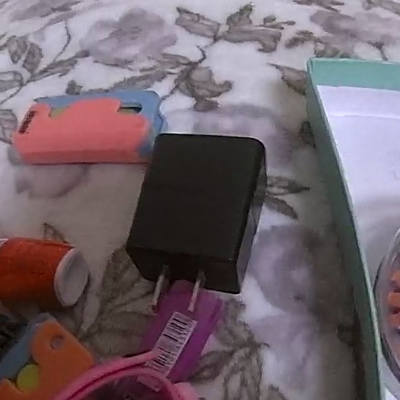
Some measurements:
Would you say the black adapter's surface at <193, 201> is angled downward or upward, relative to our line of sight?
upward

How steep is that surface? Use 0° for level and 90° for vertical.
6°

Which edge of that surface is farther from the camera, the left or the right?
the left edge

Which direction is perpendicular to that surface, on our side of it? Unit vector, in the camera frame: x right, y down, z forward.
[-0.16, -0.54, -0.83]

